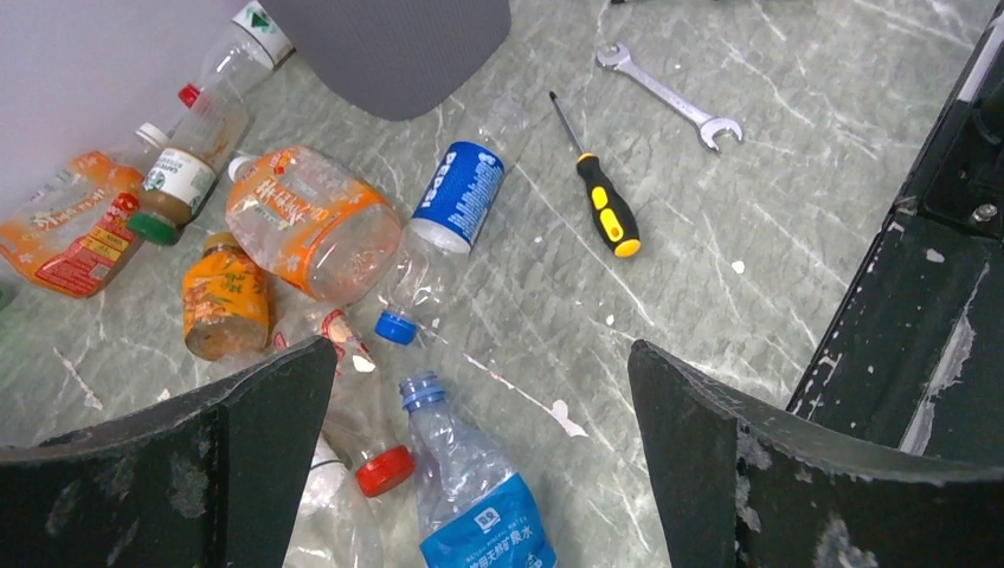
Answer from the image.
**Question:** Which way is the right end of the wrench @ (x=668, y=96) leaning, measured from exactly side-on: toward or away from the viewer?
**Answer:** toward the viewer

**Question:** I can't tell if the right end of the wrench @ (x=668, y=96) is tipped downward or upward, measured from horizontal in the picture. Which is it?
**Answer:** downward

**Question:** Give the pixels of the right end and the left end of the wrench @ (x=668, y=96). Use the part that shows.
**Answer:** (x=735, y=147) and (x=600, y=45)

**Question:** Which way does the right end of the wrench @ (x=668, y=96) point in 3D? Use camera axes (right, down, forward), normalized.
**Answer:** (0.54, 0.69, -0.47)

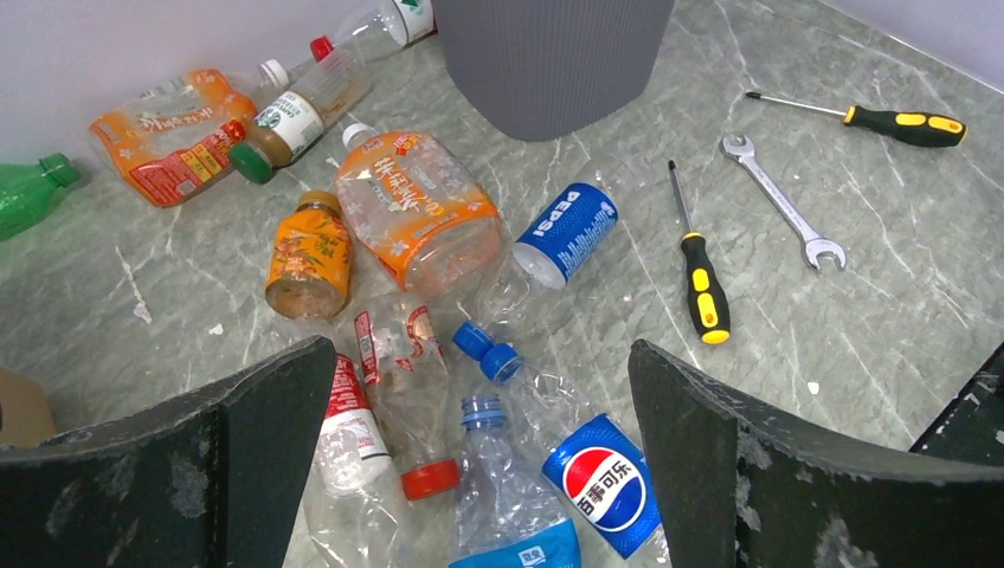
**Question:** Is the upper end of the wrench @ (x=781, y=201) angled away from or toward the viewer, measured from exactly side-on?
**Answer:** away from the viewer

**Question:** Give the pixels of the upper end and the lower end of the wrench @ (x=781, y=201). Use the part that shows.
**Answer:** (x=727, y=133) and (x=837, y=272)

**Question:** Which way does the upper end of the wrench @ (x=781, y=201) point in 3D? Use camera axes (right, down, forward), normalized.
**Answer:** (-0.33, -0.82, 0.48)

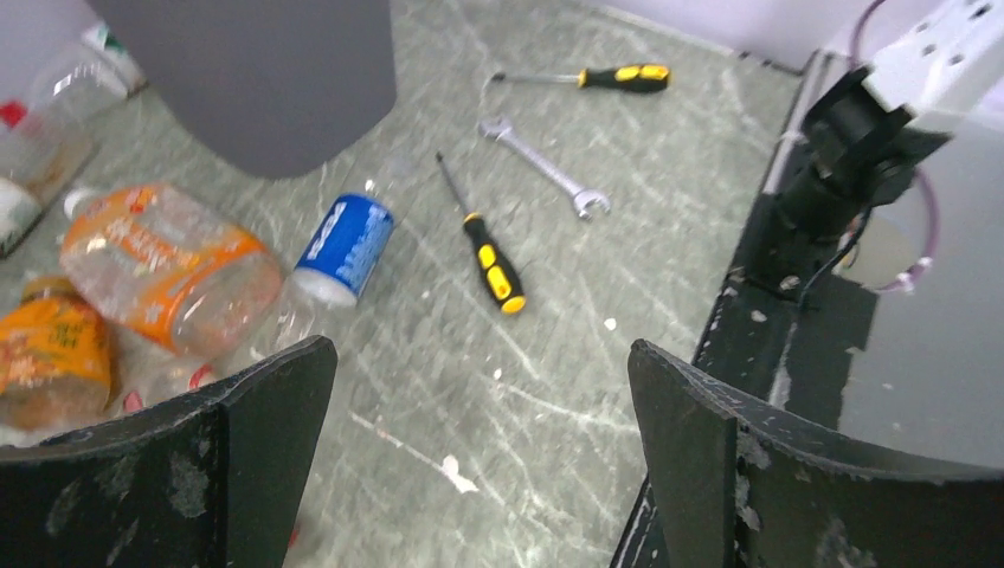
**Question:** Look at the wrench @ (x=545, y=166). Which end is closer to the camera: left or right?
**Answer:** the right end

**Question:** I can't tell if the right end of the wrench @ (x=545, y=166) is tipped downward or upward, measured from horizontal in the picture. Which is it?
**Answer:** downward

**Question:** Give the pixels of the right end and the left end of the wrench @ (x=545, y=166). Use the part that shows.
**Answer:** (x=605, y=215) and (x=484, y=116)

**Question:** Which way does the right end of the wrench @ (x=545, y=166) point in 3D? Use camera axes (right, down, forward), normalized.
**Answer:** (0.66, 0.65, -0.37)

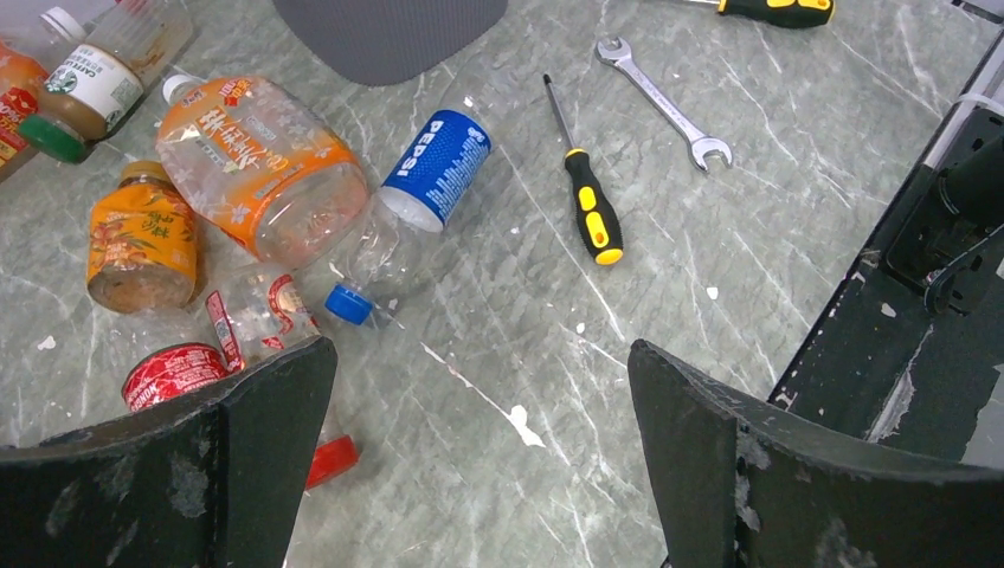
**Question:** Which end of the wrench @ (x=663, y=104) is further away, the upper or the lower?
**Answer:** the upper end

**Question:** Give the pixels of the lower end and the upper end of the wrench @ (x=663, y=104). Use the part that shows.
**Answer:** (x=725, y=170) and (x=601, y=39)

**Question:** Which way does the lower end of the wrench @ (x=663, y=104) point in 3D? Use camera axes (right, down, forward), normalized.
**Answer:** (0.52, 0.78, -0.34)

